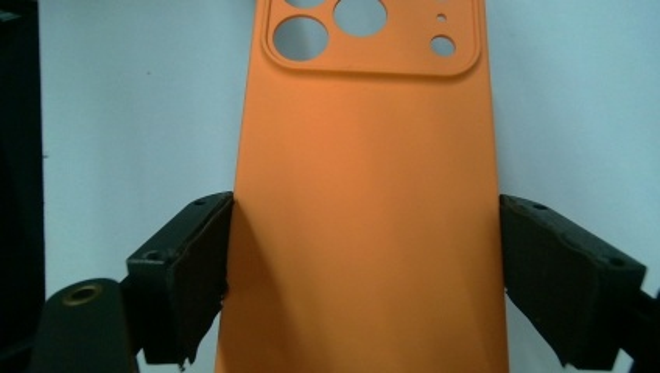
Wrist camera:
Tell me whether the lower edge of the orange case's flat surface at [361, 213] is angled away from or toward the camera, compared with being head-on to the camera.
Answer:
toward
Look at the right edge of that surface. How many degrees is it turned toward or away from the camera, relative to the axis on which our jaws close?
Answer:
toward by 1°
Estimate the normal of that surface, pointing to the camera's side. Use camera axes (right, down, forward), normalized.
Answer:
[-0.02, -0.22, -0.97]
